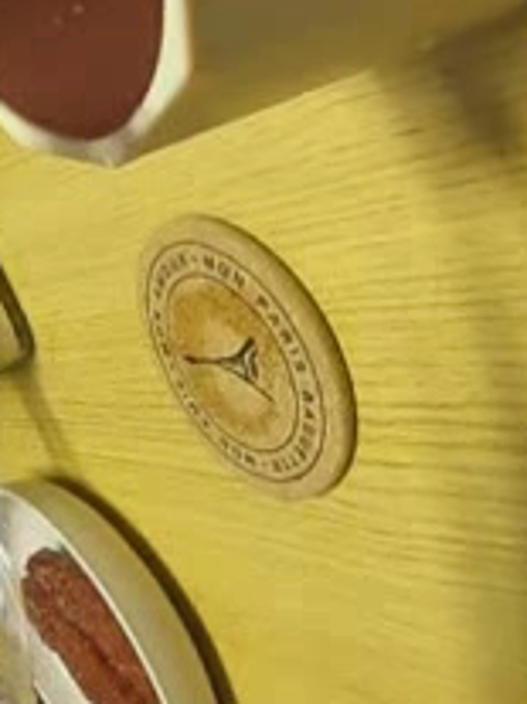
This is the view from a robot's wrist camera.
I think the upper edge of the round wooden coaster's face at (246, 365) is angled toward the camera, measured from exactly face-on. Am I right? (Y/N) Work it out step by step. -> Normal (right, down, forward): [-0.77, 0.41, -0.50]
Result: Y
